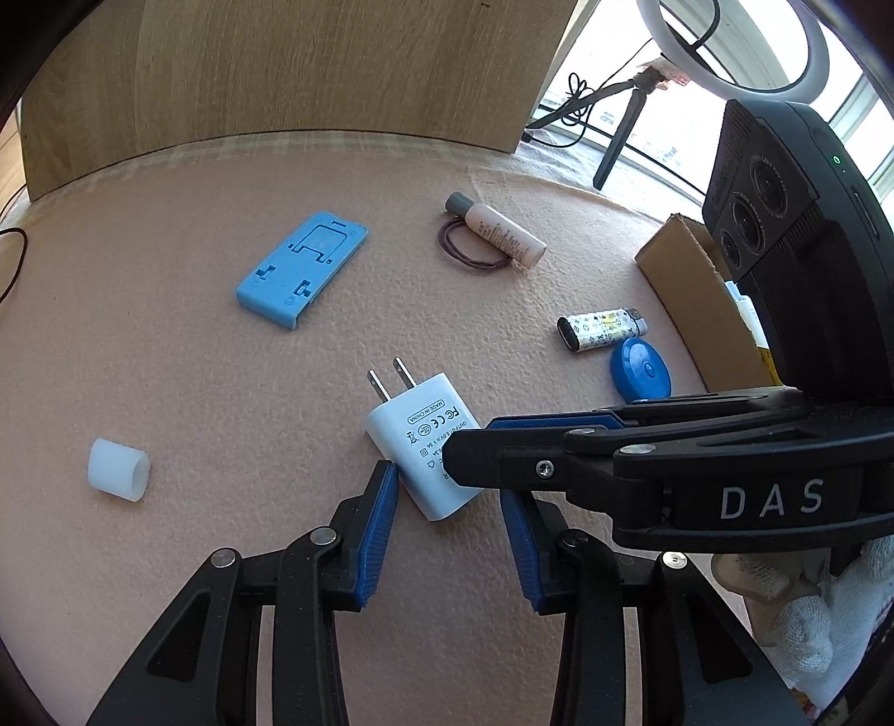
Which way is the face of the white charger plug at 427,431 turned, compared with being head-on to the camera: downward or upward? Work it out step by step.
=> Normal (right, down, forward): x=0.32, y=-0.44, z=-0.84
Result: Up.
